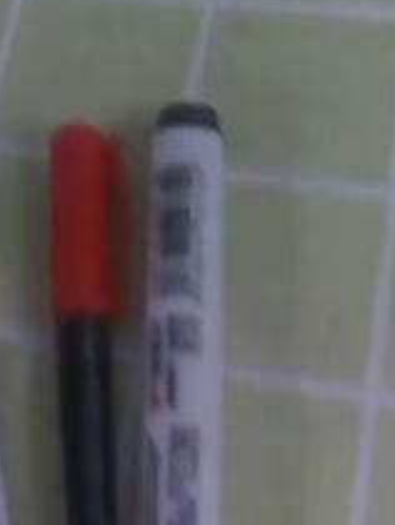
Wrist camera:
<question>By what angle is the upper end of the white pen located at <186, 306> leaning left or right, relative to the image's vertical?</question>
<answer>0°</answer>
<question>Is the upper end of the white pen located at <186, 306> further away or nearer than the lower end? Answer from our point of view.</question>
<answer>Further away</answer>
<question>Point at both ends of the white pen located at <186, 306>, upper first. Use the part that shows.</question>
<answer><185, 103> and <186, 524></answer>
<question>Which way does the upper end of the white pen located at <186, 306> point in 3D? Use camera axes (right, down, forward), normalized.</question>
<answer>[0.00, -0.96, 0.28]</answer>
